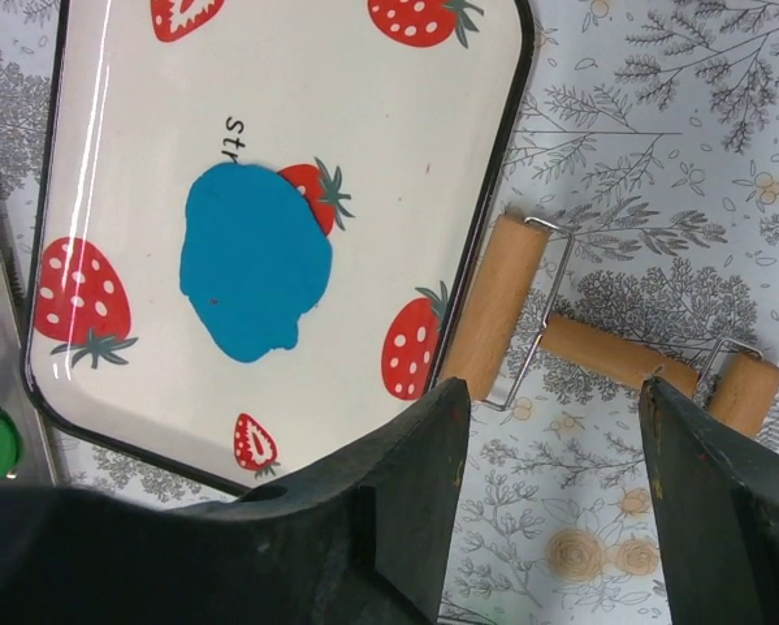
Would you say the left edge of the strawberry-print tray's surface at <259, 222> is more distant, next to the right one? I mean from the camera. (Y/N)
Y
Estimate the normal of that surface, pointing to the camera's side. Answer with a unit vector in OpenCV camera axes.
(-0.37, 0.18, -0.91)
